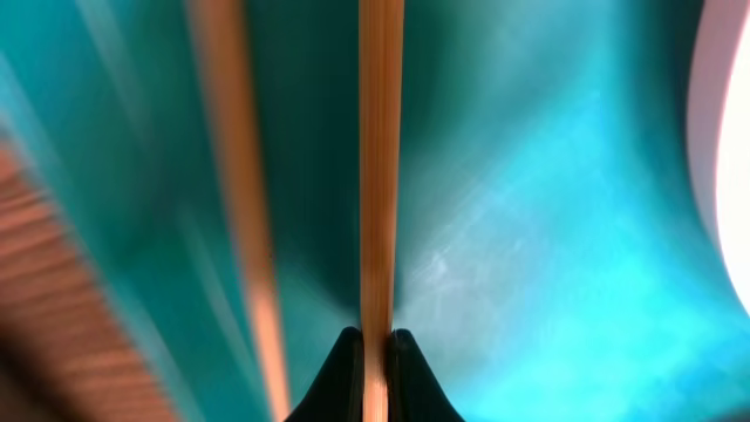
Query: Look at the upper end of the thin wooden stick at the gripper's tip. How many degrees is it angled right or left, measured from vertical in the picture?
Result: Right by 1°
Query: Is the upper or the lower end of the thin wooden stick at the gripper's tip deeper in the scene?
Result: Lower
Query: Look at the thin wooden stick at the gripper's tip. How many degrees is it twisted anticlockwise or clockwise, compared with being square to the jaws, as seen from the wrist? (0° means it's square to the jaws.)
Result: Clockwise by 1°
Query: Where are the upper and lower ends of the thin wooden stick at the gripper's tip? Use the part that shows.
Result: column 383, row 0 and column 372, row 421
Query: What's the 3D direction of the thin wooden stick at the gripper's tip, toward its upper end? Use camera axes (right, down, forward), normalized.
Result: (0.02, -0.91, -0.41)
